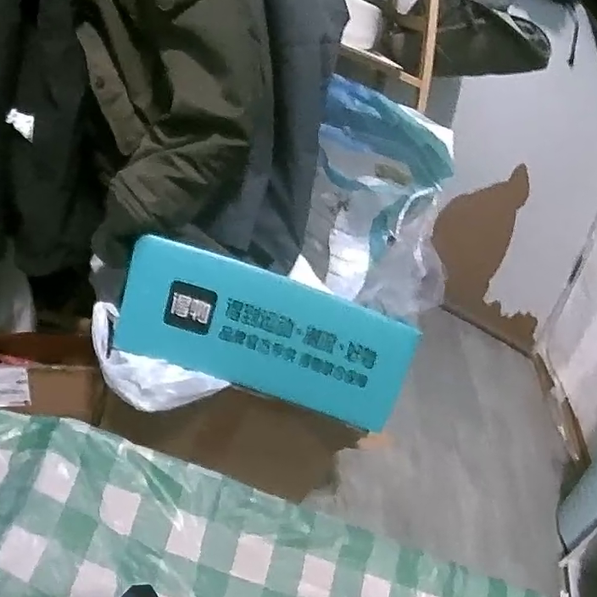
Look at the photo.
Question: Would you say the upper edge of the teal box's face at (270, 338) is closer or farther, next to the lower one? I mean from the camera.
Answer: Closer

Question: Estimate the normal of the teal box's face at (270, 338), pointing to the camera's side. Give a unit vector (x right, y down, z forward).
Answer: [0.18, 0.25, -0.95]

